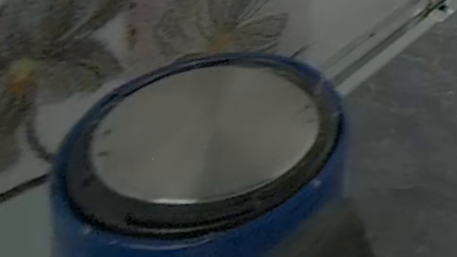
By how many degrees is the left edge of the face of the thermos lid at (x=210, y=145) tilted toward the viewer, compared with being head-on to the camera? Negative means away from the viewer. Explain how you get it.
Normal (right, down, forward): (0.00, -0.68, -0.73)
Result: -1
